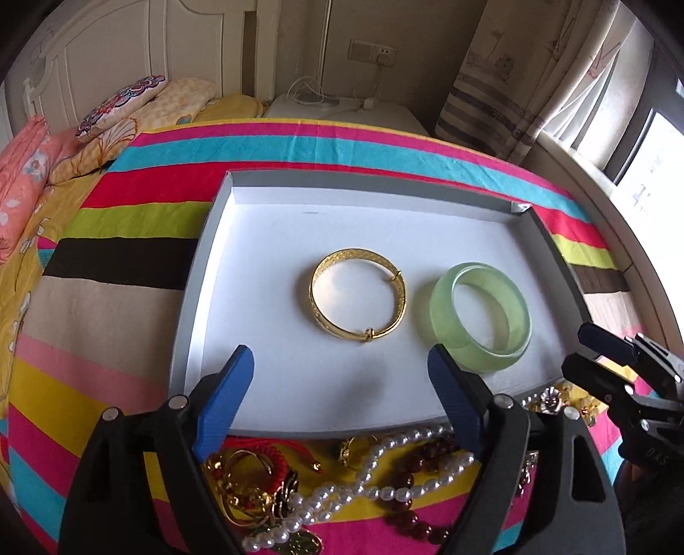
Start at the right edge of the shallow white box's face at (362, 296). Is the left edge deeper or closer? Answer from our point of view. Closer
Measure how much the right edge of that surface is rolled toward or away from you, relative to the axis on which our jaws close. Away from me by 7 deg
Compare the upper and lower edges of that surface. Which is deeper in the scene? The upper edge
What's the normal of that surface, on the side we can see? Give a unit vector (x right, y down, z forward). x=0.15, y=-0.55, z=-0.82
